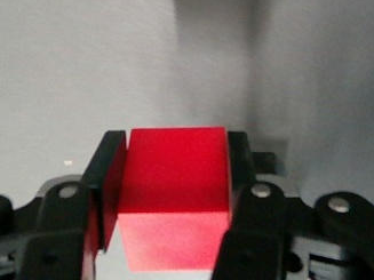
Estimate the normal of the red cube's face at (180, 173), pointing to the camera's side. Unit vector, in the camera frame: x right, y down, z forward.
[-0.01, -0.65, -0.76]
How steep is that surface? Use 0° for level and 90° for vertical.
89 degrees.
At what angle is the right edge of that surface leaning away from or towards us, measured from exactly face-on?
Towards us by 1 degree.
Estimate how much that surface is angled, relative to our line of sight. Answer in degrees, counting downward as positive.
-37
